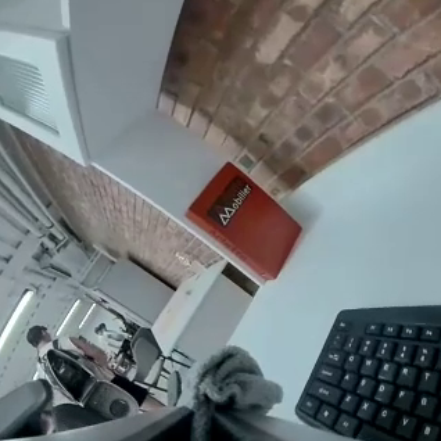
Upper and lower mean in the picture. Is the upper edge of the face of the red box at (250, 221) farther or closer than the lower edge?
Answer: Farther.
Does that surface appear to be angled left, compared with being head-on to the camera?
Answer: No.
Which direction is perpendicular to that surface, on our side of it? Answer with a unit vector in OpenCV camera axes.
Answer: (0.36, -0.34, -0.87)
